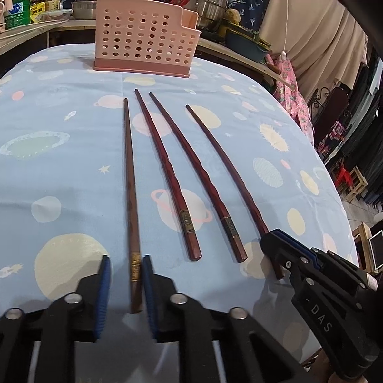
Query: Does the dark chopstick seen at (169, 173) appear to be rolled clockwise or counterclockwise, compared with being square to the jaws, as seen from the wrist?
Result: Counterclockwise
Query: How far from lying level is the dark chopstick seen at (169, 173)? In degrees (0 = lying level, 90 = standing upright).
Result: 0°
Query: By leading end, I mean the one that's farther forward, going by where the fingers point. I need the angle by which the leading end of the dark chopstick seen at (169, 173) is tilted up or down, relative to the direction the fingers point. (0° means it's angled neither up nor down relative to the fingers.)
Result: 45° up
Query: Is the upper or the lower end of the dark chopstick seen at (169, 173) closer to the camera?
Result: Lower
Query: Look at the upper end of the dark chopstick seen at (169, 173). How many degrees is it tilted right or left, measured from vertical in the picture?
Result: 20° left
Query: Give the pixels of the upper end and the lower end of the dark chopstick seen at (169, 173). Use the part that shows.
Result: (135, 89) and (197, 260)
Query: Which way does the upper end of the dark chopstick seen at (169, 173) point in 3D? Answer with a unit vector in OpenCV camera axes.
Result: [-0.31, -0.82, 0.48]
